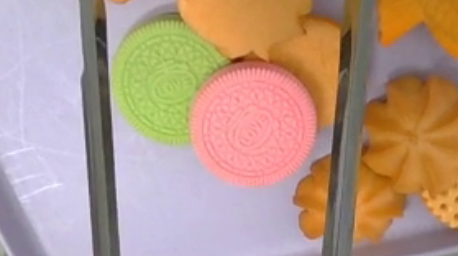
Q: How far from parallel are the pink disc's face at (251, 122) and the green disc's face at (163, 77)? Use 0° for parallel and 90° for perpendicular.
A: 2°
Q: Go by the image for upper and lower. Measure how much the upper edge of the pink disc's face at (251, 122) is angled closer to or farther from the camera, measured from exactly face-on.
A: closer to the camera by 22°
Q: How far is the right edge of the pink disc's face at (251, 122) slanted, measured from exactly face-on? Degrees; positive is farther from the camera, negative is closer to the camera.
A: -1
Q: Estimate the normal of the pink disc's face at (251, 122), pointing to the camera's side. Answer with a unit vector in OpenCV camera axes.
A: (-0.04, 0.38, -0.92)
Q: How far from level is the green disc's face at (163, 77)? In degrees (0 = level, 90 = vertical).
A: 2°
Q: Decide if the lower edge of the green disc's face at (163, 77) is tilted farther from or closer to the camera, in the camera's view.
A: farther from the camera
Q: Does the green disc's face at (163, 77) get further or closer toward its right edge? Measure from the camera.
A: closer
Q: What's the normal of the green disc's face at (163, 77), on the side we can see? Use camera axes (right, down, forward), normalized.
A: (-0.07, 0.37, -0.93)
